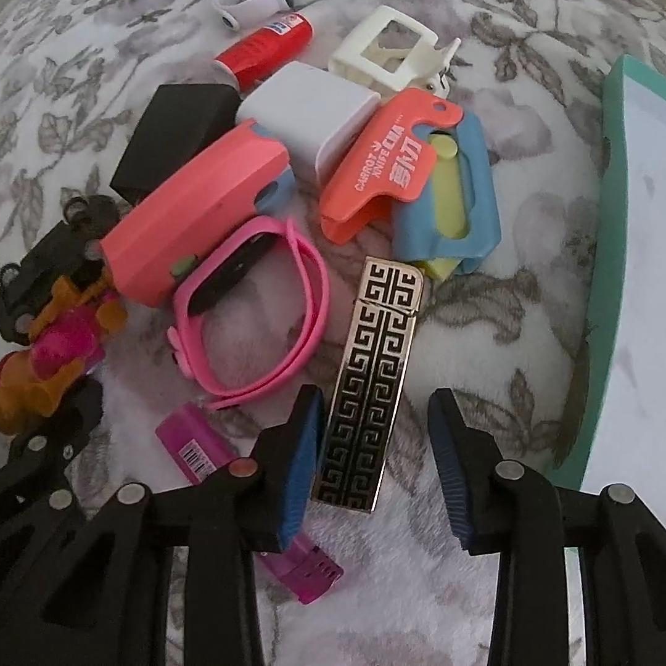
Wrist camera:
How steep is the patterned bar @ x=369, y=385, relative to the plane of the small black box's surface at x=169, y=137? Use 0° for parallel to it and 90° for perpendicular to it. 5 degrees
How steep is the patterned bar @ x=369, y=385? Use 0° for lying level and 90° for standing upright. 0 degrees
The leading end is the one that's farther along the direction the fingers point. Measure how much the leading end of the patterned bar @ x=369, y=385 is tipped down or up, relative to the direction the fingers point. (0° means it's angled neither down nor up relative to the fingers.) up by 60 degrees
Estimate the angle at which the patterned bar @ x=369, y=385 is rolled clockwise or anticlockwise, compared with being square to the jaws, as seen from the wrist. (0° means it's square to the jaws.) clockwise by 14 degrees
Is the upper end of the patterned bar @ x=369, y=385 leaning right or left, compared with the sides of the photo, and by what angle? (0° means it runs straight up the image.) right by 13 degrees
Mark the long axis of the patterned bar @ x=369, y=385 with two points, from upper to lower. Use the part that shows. x=396, y=262 and x=341, y=506
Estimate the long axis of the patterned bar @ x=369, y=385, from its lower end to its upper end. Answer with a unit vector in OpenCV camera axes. [0.24, -0.96, 0.14]
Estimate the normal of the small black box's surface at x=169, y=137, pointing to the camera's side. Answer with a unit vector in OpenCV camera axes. [-0.12, -0.09, -0.99]
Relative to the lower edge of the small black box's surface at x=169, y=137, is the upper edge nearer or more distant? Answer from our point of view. more distant
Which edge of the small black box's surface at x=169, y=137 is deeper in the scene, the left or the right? left
